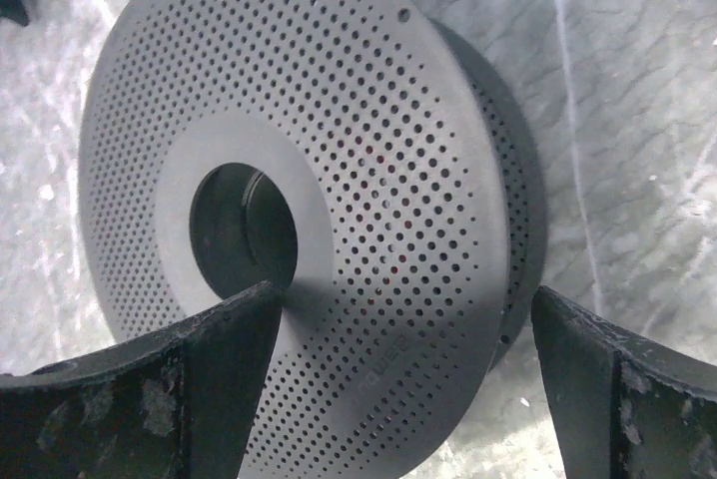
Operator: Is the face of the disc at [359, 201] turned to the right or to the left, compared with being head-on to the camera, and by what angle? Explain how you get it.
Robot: Normal (right, down, forward): x=-0.57, y=0.14, z=-0.81
Result: left by 35°
